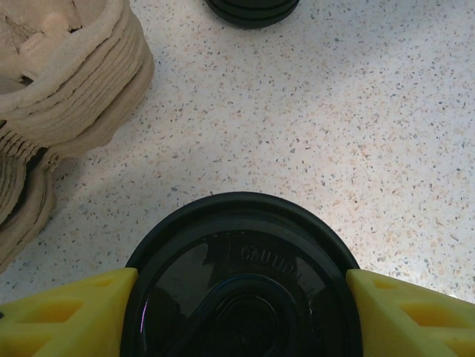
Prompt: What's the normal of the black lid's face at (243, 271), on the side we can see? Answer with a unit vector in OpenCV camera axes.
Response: x=-0.02, y=-0.19, z=-0.98

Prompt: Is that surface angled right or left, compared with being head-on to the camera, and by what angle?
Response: 0 deg

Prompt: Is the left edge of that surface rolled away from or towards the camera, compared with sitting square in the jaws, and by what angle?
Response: 0 deg

